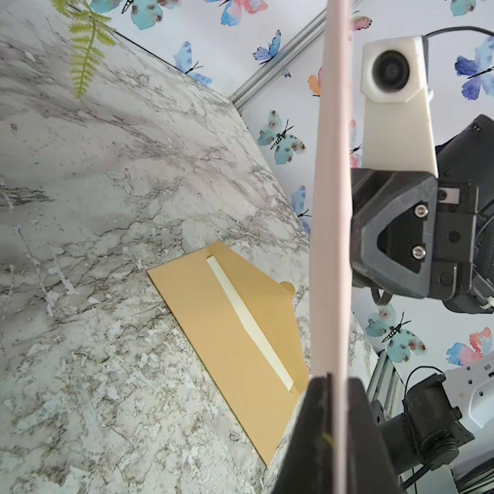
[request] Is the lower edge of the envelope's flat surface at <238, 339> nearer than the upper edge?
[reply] Yep.
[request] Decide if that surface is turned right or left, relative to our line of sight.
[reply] Right.
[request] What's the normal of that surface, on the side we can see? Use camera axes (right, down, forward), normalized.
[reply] (0.72, -0.50, -0.48)
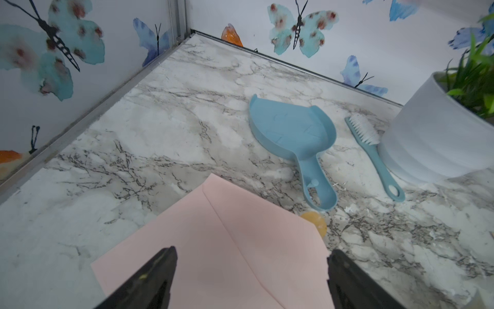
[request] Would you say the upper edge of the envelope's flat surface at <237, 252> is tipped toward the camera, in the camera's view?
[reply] Nope.
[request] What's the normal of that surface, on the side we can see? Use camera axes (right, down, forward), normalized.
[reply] (0.18, -0.59, -0.78)
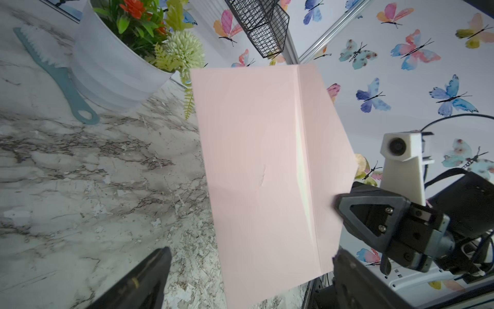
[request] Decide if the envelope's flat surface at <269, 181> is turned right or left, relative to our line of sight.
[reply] Right.
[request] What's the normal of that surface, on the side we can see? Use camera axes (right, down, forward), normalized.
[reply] (0.37, 0.06, -0.93)
